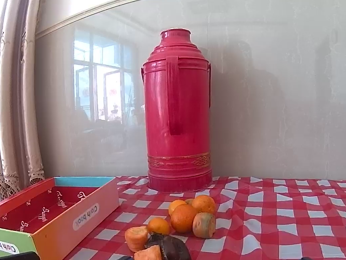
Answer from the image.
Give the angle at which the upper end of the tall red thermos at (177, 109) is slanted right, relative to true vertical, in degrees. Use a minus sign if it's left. 0
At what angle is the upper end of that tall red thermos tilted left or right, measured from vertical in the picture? 2° left
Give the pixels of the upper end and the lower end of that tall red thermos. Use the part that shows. (176, 28) and (181, 191)
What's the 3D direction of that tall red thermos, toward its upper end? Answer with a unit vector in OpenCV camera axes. x=-0.06, y=-0.99, z=-0.11
